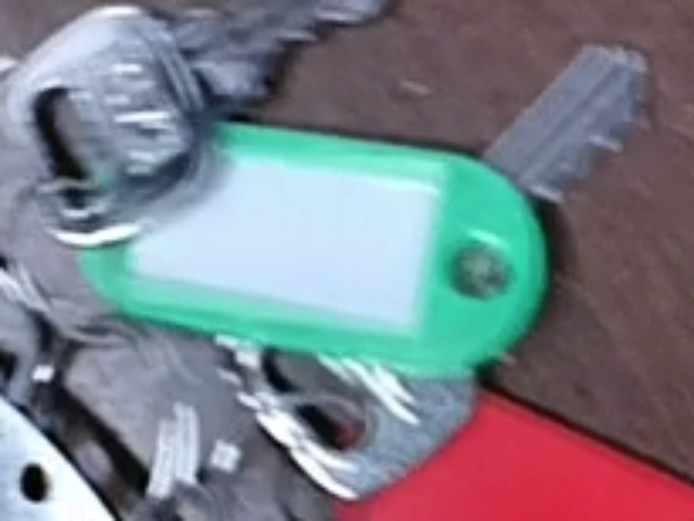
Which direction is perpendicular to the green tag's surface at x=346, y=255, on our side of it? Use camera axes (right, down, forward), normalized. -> [-0.19, -0.15, -0.97]
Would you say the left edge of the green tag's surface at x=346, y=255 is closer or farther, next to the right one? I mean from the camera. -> Farther
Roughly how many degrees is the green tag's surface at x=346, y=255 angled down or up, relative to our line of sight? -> Up by 9 deg
